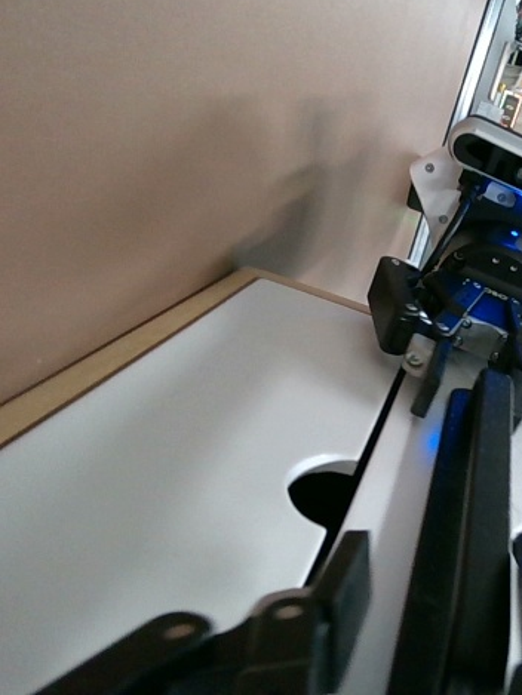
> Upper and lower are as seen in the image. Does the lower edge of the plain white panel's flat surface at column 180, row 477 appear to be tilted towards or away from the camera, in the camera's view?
towards the camera
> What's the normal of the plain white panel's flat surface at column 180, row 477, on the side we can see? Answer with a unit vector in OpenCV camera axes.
[0.14, -0.86, -0.50]
